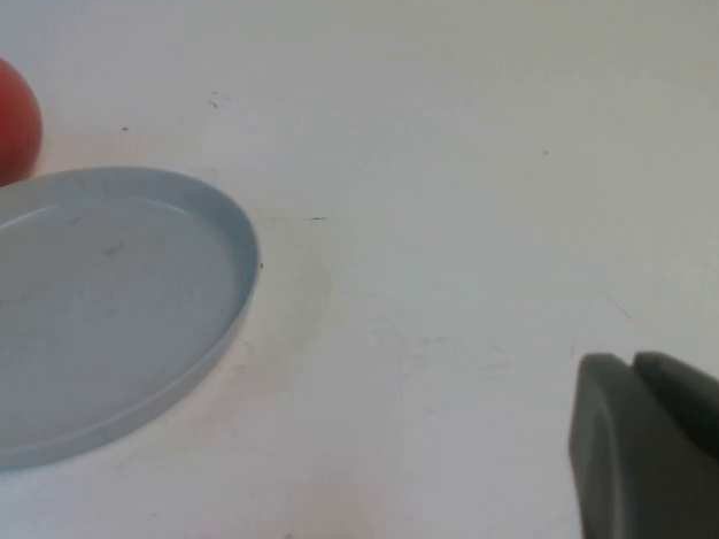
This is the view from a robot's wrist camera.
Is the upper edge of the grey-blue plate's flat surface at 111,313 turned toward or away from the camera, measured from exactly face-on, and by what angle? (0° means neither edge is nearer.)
away by 46°
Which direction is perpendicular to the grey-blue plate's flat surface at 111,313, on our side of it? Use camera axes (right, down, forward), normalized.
x=-0.02, y=-0.73, z=-0.68
